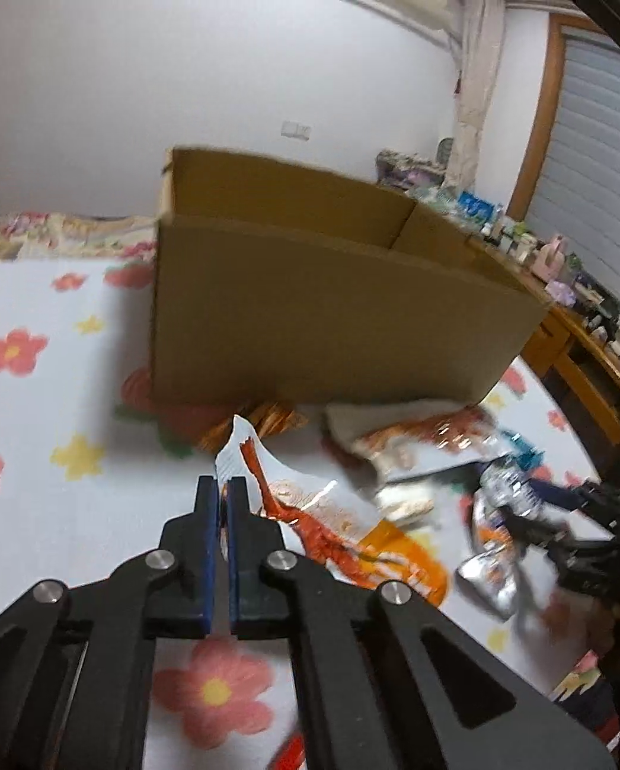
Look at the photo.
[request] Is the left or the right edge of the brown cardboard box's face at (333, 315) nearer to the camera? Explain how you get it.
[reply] Normal (right, down, forward): [0.27, 0.74, -0.62]
Result: The left edge
